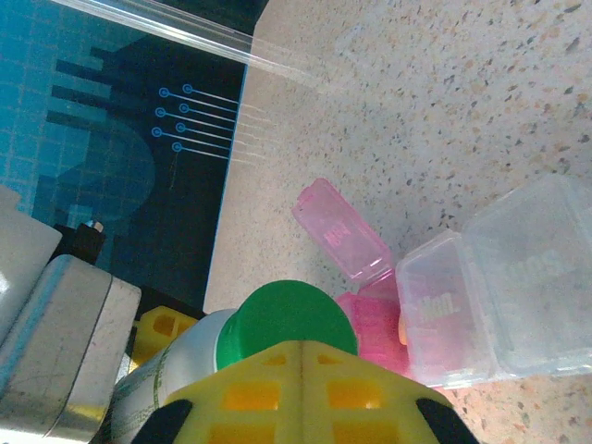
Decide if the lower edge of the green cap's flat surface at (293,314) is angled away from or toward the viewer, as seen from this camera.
toward
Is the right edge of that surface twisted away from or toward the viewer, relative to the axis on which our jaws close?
away
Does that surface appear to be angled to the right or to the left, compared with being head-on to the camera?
right
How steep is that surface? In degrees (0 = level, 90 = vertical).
89 deg
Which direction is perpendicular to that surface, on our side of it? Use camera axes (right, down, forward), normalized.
x=0.39, y=-0.65, z=-0.65
